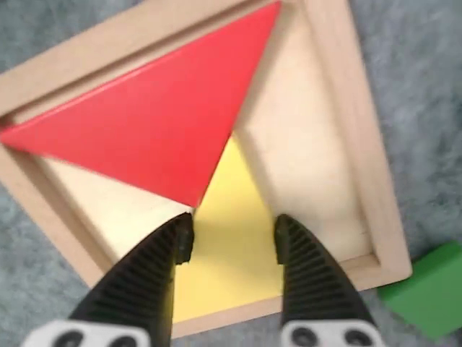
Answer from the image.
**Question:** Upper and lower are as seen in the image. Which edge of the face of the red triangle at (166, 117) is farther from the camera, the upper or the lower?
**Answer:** Lower

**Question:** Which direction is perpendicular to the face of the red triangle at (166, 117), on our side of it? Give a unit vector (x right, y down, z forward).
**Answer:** [-0.01, 0.48, -0.88]

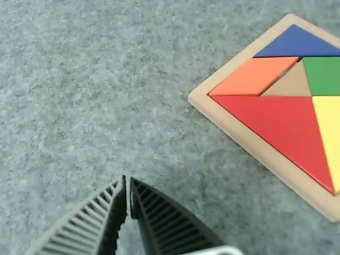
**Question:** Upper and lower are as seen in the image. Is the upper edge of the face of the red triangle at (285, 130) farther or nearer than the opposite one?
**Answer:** Farther

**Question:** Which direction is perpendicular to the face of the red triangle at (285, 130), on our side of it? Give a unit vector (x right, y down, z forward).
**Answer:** [-0.09, -0.50, -0.86]

